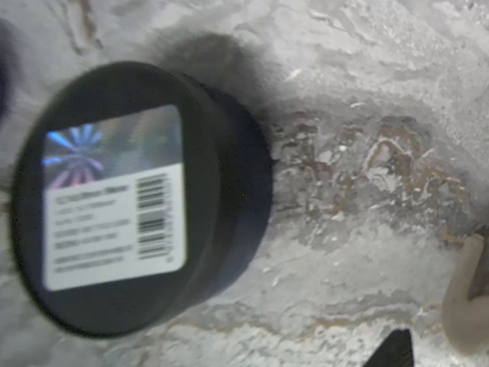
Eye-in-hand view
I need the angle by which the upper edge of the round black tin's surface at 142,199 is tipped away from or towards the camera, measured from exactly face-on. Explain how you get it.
Normal (right, down, forward): (-0.70, 0.00, -0.71)
Result: towards by 1°
